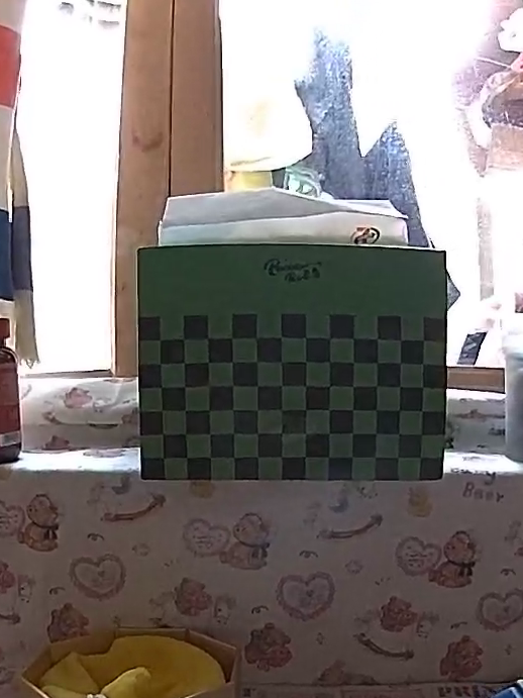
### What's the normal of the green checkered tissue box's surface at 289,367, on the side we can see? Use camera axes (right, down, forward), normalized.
x=0.00, y=0.01, z=-1.00

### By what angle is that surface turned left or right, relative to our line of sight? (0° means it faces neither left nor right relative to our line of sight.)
right by 2°

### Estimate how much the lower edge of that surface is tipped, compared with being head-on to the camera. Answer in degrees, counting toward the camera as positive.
-2

